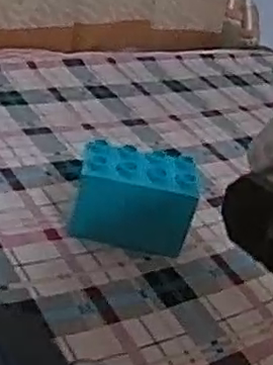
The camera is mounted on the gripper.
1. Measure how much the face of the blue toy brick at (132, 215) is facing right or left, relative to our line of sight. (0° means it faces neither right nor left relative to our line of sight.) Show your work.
Normal (right, down, forward): [0.02, 0.53, -0.85]
Result: 0 degrees
